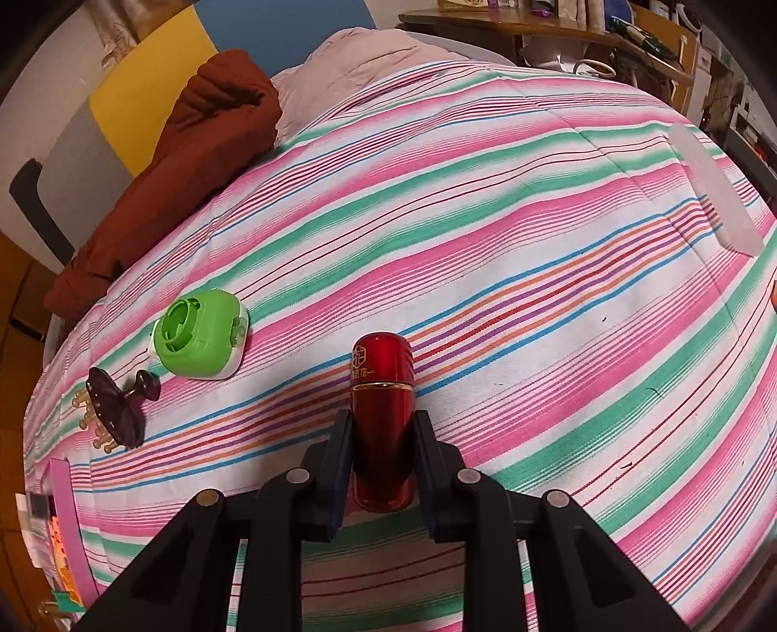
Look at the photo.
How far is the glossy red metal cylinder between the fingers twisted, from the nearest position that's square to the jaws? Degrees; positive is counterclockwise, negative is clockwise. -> -1
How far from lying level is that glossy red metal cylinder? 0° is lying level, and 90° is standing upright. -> 5°
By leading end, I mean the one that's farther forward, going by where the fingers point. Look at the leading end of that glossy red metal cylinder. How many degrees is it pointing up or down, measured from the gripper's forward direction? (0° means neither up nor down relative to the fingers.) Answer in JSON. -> {"direction": "up", "degrees": 60}
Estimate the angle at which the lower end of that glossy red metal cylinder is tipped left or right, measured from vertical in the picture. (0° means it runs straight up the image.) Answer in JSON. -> {"direction": "left", "degrees": 1}
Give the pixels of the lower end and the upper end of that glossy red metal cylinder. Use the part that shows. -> (380, 512) and (383, 332)
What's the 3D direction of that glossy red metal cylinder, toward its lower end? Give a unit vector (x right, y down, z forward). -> x=-0.01, y=0.94, z=-0.34
